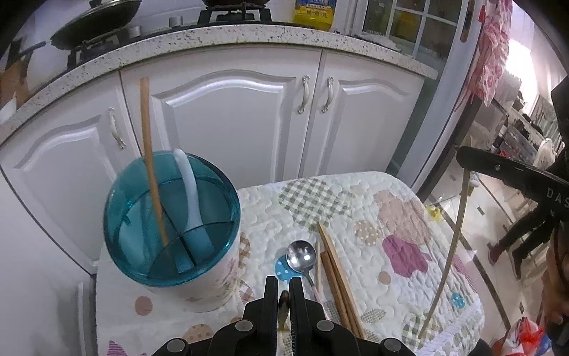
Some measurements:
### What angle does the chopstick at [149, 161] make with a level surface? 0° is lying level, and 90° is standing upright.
58 degrees

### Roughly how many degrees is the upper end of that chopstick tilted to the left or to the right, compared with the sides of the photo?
7 degrees to the left

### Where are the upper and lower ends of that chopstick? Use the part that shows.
[144, 76] and [166, 246]

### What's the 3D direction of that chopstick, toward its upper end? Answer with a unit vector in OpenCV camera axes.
[-0.05, -0.99, -0.16]

